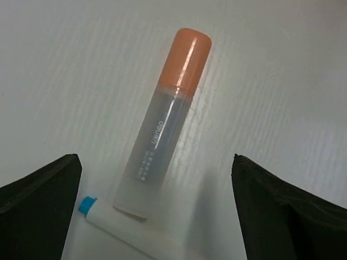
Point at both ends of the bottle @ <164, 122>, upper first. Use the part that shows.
<199, 32> and <129, 213>
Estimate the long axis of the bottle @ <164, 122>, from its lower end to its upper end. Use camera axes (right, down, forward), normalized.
[0.36, -0.93, 0.00]
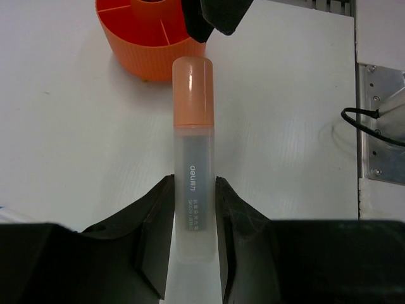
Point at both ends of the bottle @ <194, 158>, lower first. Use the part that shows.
<197, 262> and <191, 57>
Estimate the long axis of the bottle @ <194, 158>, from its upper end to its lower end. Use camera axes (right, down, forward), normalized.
[0.03, 1.00, -0.04]
